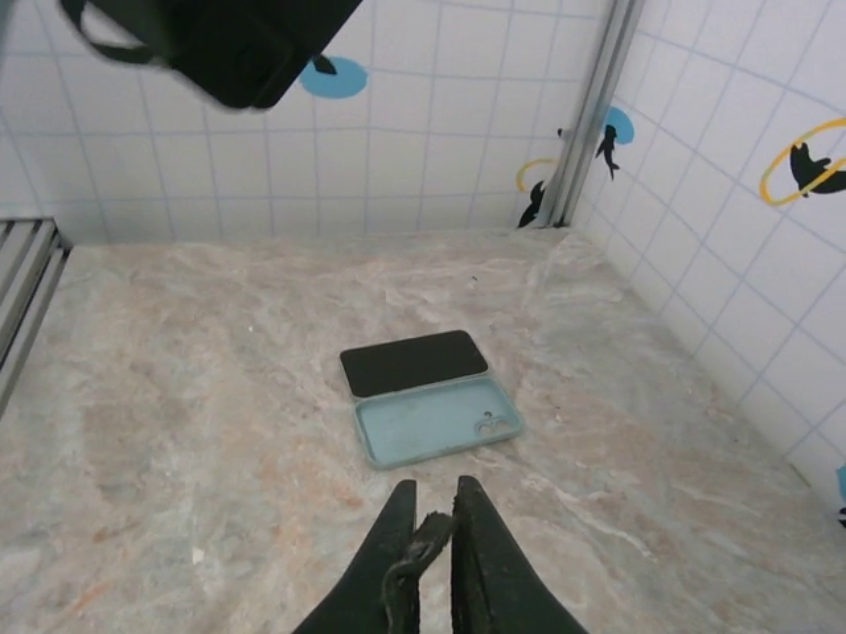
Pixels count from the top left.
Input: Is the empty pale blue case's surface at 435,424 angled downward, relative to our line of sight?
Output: no
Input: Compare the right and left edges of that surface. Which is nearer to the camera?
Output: left
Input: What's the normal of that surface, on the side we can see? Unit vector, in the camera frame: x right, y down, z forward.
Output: [0.12, -0.76, -0.65]
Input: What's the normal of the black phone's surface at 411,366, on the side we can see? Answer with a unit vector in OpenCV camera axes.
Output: [0.10, -0.77, -0.64]
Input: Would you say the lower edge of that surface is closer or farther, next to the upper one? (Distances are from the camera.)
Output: closer
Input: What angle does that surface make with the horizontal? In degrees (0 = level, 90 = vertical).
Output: 1°
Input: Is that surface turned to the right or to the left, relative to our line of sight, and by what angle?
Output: 7° right
